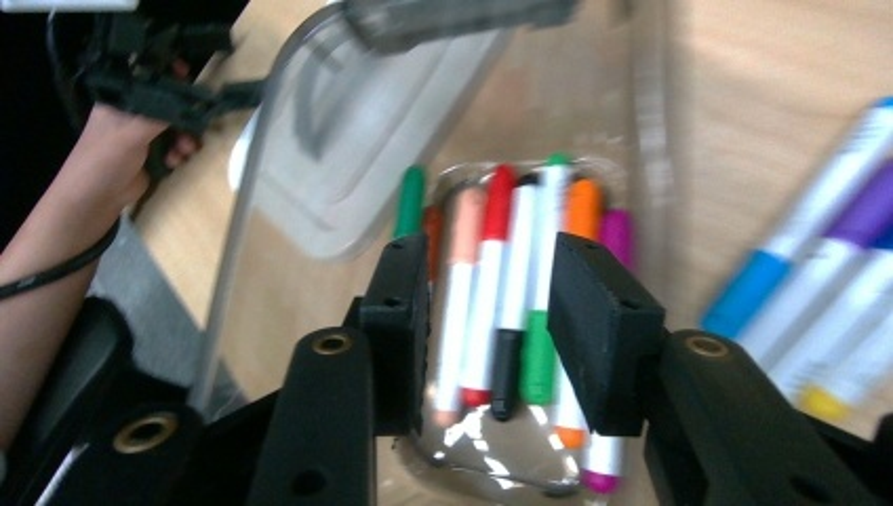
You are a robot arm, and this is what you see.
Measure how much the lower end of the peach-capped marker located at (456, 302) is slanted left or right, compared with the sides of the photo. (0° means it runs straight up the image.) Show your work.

Ends: lower (441, 425); upper (471, 186)
Result: Left by 7°.

